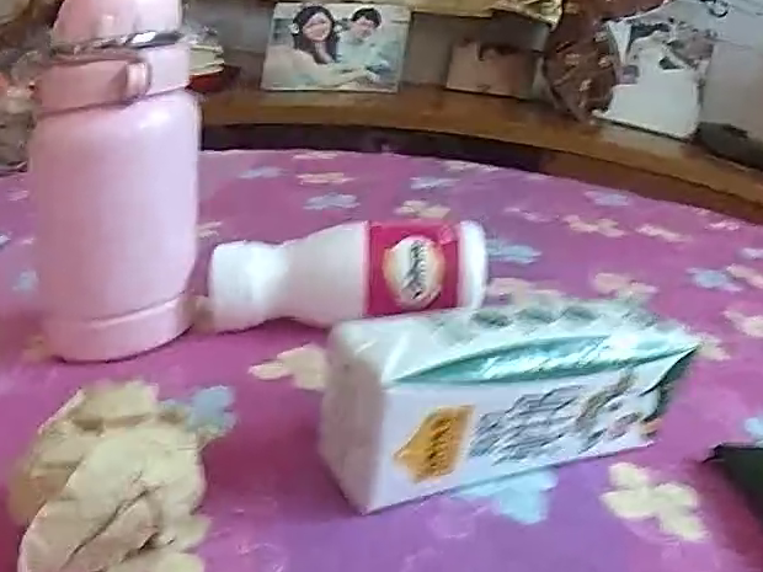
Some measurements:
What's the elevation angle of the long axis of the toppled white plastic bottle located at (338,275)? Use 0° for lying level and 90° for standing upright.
11°
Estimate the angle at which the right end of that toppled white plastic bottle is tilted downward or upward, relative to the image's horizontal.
8° up
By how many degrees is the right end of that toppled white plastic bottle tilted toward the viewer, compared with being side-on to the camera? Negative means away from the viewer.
7
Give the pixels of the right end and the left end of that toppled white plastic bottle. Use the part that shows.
(486,261) and (192,301)
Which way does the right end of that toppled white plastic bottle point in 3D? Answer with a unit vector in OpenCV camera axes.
(0.99, -0.09, -0.07)
